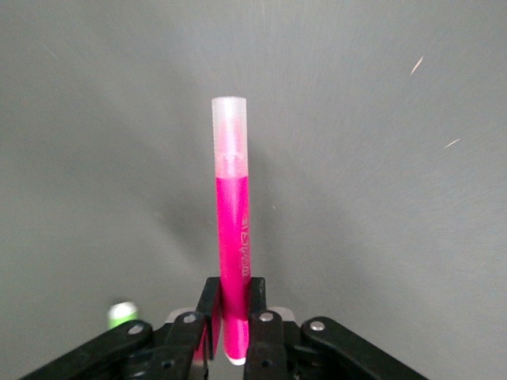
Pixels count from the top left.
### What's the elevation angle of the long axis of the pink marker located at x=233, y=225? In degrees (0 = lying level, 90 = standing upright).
5°

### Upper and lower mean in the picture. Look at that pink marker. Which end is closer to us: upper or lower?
Upper

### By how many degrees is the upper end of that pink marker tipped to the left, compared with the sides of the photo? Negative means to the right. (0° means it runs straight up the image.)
2

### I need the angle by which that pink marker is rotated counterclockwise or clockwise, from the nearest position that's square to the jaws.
0°

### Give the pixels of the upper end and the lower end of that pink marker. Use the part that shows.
x=229, y=97 and x=237, y=364

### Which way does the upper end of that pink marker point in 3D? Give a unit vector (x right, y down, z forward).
[-0.02, -0.99, -0.12]

